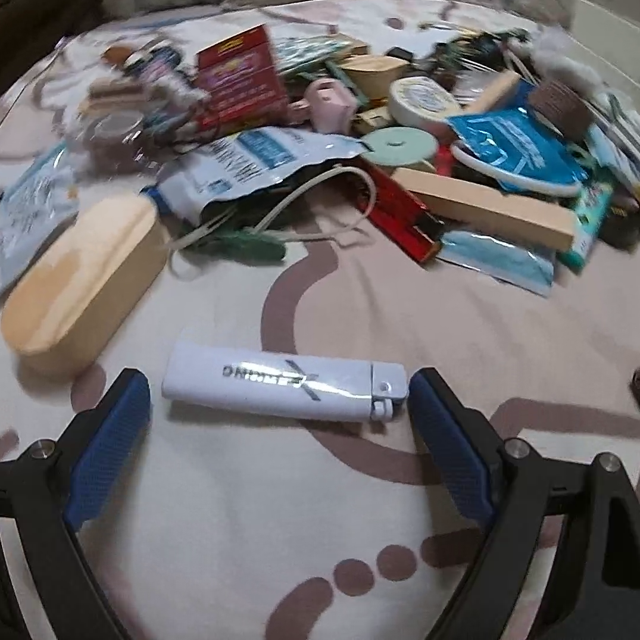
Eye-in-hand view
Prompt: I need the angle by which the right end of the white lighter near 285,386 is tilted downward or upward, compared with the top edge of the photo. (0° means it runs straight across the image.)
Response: 7° downward

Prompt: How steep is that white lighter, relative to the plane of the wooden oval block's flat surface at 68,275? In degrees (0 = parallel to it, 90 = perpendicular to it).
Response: 3°

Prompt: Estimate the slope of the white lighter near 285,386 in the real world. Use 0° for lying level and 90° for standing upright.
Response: 1°

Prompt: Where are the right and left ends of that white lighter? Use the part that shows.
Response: 407,396 and 164,367

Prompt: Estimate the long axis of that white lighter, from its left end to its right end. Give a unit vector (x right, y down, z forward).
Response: (0.99, 0.11, 0.05)

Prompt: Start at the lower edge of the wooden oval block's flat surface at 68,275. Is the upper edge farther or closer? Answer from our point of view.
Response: farther

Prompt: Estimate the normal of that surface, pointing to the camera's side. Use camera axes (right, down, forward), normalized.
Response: (0.15, -0.50, -0.86)

